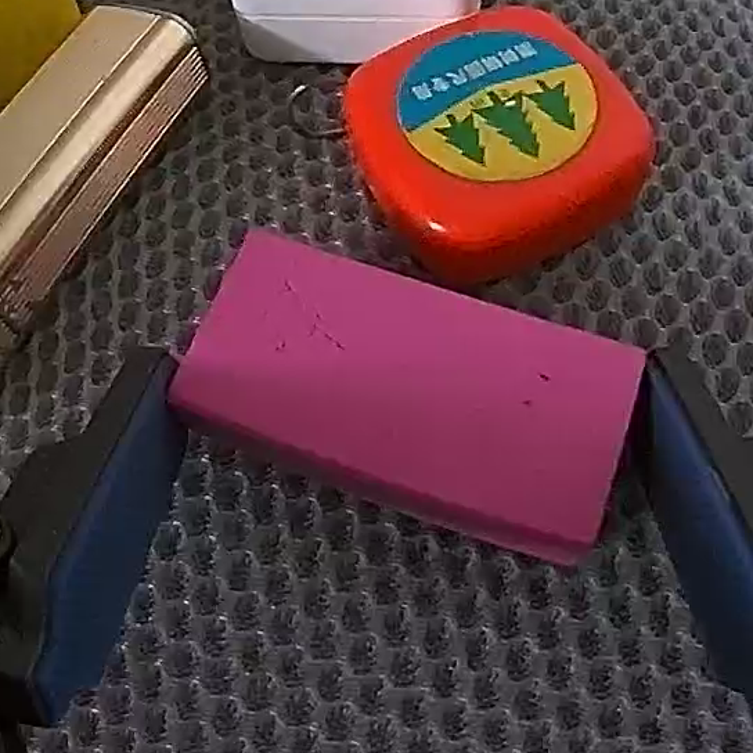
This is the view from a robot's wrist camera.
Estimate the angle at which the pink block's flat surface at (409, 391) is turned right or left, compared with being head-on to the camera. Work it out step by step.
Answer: Normal (right, down, forward): [-0.08, -0.40, -0.91]
Result: 3 degrees left.
